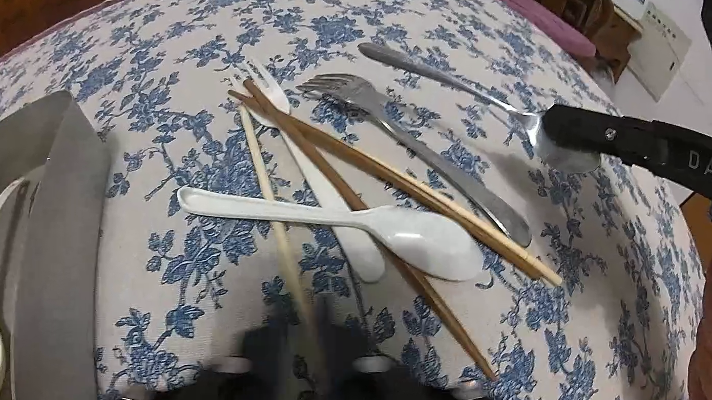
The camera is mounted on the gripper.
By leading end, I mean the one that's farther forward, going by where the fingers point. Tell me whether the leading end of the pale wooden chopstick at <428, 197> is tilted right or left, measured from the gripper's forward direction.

left

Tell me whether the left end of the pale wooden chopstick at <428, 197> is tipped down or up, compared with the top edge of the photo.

up

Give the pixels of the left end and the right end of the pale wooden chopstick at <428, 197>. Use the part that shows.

<286, 121> and <560, 285>

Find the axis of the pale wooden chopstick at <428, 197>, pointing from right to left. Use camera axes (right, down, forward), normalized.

(-0.84, -0.49, 0.23)

